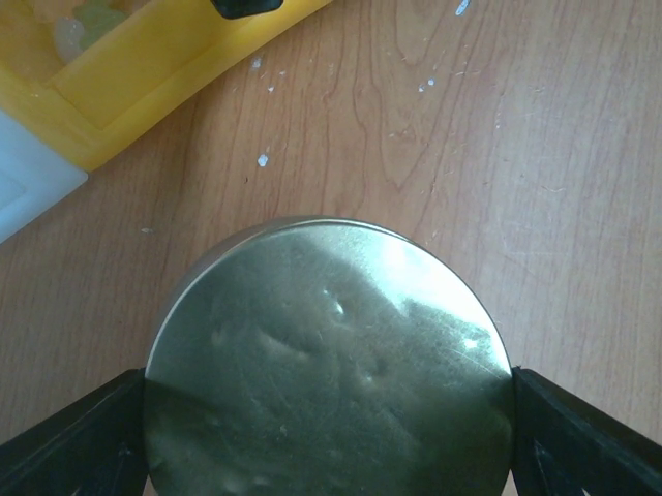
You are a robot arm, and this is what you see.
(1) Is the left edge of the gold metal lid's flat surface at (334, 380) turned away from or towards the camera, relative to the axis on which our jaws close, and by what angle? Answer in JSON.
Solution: {"direction": "none", "degrees": 0}
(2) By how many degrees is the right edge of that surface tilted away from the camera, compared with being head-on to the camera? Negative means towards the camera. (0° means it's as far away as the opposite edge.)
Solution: 1
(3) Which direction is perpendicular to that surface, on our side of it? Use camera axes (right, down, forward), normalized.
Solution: x=0.01, y=-0.08, z=-1.00
